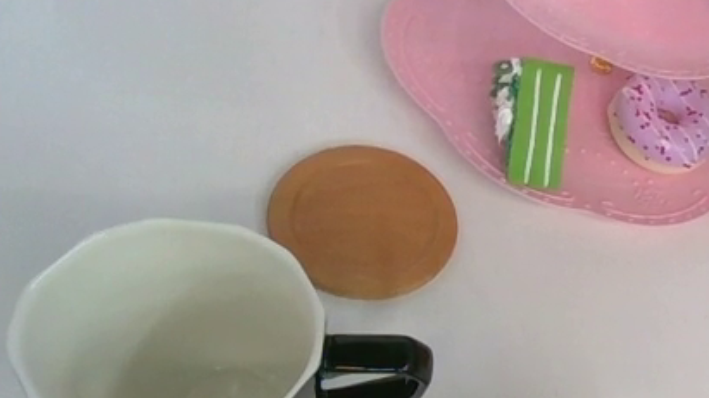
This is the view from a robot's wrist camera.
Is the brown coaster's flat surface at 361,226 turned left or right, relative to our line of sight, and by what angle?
1 degree left.
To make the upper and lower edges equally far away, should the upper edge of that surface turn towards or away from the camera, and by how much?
Turn it 30 degrees towards the camera.
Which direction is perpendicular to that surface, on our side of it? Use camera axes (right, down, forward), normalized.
[-0.02, -0.53, -0.85]
